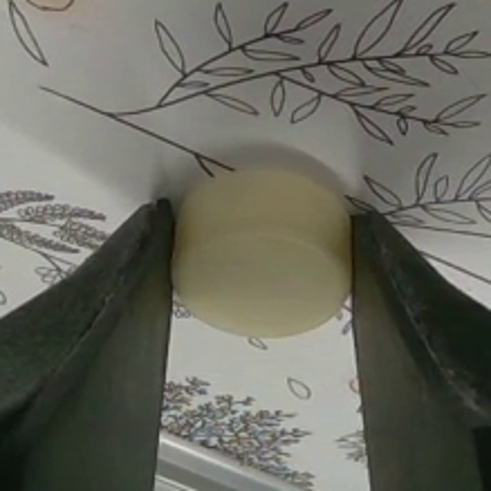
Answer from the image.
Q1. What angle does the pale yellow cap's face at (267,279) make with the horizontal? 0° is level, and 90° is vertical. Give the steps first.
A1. Normal (right, down, forward): (-0.05, 0.69, -0.72)
Up: (-0.08, 0.76, -0.64)
Result: 6°

